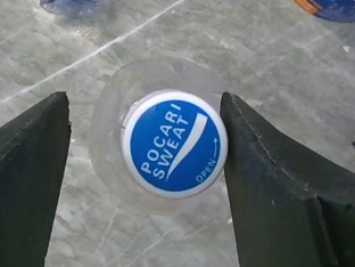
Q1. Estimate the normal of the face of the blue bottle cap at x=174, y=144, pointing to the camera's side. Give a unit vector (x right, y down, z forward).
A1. x=-0.21, y=0.04, z=-0.98

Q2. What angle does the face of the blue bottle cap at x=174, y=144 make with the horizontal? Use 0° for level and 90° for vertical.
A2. 16°

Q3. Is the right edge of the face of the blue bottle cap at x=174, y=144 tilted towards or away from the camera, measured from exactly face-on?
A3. towards the camera

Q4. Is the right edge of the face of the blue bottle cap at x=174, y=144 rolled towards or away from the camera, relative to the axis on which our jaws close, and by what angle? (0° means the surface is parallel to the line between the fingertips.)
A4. 14° towards the camera

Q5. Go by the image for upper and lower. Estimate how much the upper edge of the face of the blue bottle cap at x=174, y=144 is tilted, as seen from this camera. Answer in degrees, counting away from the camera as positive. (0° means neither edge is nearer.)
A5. -4

